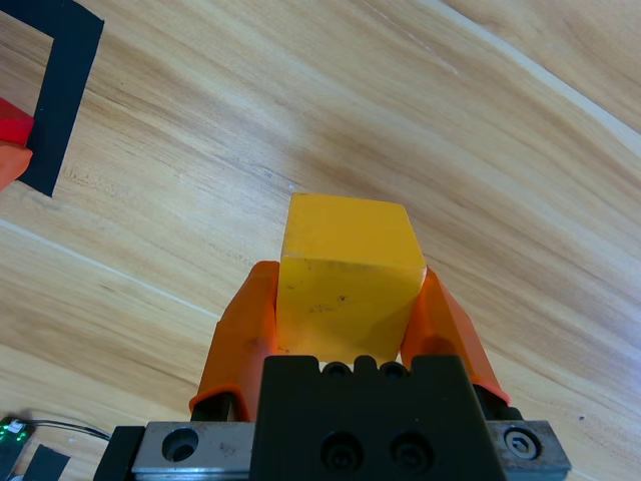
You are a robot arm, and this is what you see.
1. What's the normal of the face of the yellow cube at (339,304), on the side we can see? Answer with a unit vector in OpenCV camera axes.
[-0.01, 0.50, -0.87]
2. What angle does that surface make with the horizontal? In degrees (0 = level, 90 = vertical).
8°.
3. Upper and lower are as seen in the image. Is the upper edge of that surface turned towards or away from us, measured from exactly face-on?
Towards.
